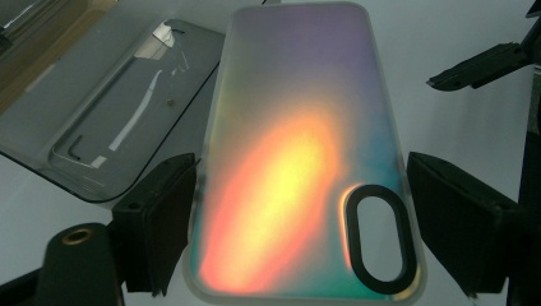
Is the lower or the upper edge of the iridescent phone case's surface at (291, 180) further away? Upper
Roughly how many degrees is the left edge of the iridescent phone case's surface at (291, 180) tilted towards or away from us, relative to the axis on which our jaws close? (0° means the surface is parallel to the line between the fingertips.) Away by 2 deg
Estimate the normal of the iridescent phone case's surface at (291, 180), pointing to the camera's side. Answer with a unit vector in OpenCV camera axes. x=-0.04, y=-0.49, z=-0.87
